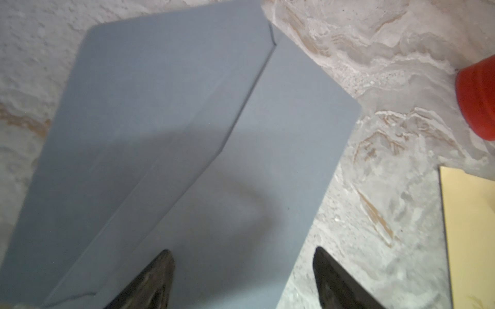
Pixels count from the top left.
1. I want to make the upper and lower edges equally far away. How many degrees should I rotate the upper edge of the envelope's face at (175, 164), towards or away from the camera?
turn it 7 degrees towards the camera
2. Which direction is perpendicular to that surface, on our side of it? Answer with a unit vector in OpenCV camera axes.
(0.29, -0.18, -0.94)
